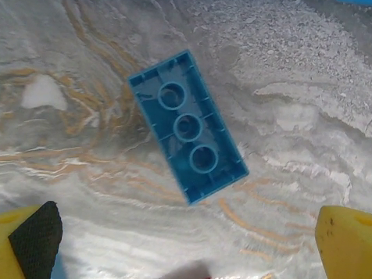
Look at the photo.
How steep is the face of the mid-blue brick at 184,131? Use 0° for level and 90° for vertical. 2°
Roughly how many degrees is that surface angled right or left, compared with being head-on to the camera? 6° right
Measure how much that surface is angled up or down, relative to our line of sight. 2° down
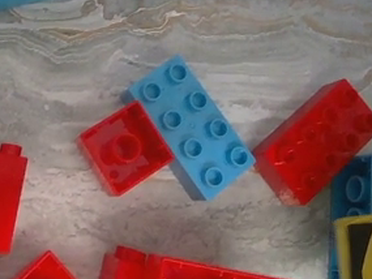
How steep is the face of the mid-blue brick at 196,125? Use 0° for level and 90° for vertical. 1°
